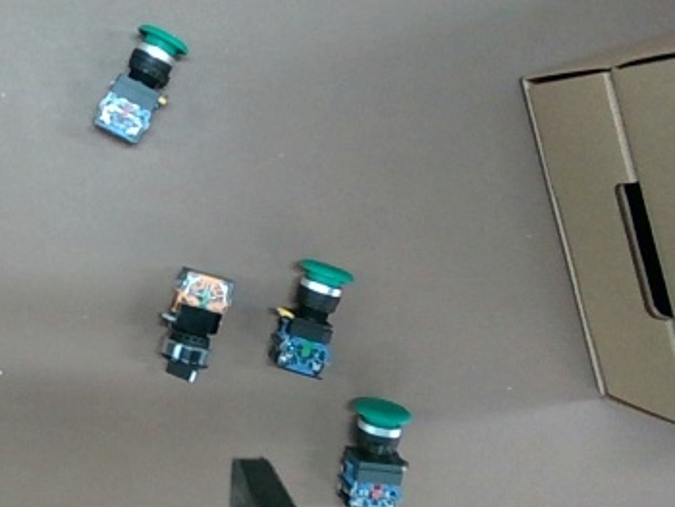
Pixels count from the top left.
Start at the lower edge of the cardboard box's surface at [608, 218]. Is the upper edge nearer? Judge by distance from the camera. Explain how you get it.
Normal (right, down, forward): x=-0.91, y=0.27, z=-0.32
Result: Yes.

